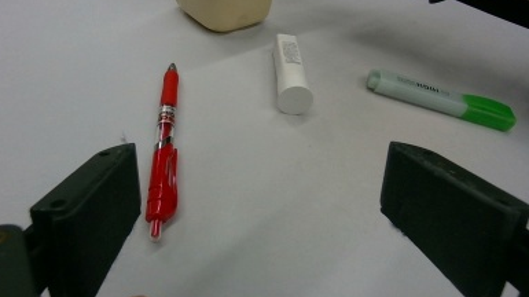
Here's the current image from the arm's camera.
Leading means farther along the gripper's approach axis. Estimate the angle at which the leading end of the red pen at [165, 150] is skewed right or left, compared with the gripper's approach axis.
7° left
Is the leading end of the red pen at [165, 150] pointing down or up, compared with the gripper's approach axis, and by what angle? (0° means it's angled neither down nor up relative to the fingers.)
31° up
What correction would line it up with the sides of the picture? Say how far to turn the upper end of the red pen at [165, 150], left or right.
turn it 4° left
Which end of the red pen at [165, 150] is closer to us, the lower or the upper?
lower
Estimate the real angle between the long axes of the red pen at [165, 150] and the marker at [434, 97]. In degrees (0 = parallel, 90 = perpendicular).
66°
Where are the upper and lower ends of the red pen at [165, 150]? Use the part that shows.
[171, 63] and [158, 241]
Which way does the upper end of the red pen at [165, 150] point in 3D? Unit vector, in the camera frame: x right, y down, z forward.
(-0.16, -0.77, 0.62)
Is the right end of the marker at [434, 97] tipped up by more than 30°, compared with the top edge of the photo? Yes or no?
no
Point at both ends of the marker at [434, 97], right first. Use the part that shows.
[516, 121] and [367, 77]
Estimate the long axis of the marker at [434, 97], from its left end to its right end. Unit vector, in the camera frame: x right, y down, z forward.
(0.95, 0.31, -0.02)
